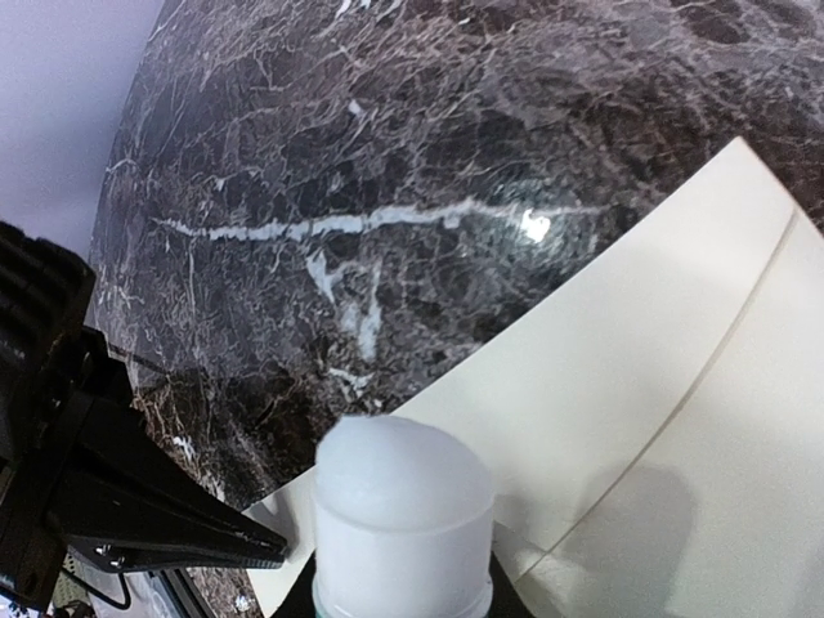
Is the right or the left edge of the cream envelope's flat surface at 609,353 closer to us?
Right
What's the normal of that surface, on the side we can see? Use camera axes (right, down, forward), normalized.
[-0.63, -0.06, -0.78]
